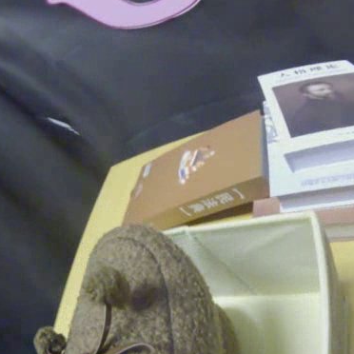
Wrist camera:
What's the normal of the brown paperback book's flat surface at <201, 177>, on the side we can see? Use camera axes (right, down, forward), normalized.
x=-0.68, y=-0.59, z=-0.43
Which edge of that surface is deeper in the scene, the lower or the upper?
The upper edge.
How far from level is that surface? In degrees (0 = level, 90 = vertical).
10°.
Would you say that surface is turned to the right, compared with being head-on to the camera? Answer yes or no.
No.
